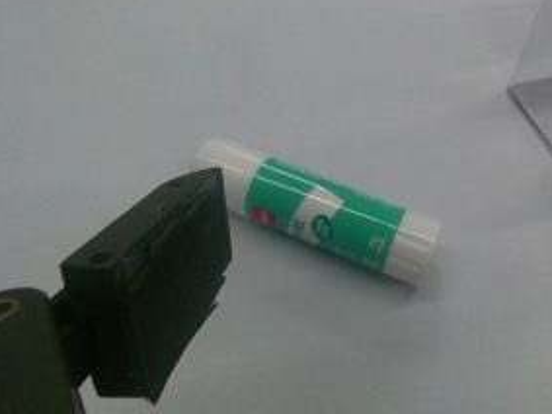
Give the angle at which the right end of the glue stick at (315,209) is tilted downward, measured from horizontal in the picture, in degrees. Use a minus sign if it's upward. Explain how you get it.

Ends: right (430,256); left (193,159)
Result: 22

